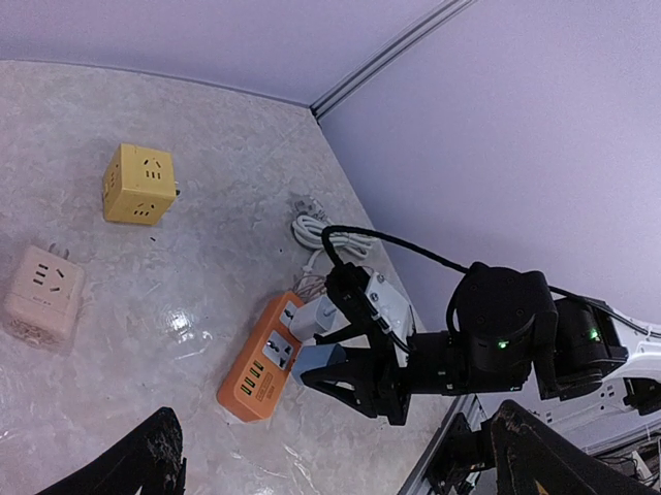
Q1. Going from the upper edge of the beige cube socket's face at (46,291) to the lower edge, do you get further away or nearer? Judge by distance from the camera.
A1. nearer

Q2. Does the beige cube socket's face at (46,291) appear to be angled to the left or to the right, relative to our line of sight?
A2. right

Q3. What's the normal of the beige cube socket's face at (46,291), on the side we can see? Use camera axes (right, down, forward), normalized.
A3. x=0.73, y=-0.44, z=-0.52

